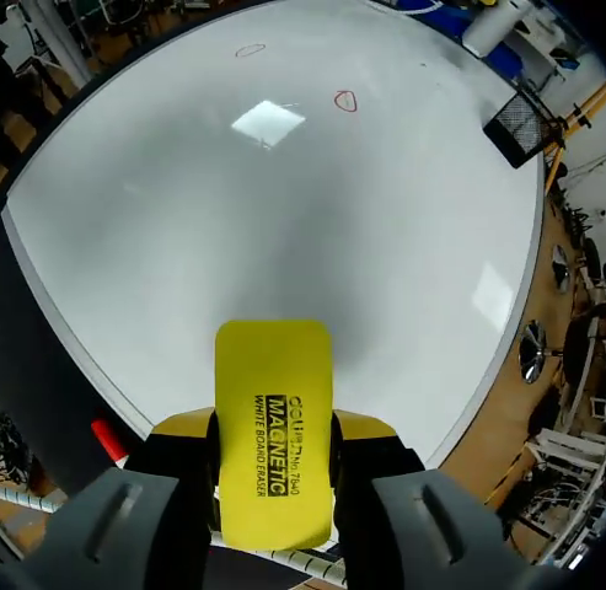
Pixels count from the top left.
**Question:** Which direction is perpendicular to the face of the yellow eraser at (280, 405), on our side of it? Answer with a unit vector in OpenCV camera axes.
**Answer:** [0.12, -0.41, -0.91]

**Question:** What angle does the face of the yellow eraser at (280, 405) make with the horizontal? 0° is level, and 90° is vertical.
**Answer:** 16 degrees.

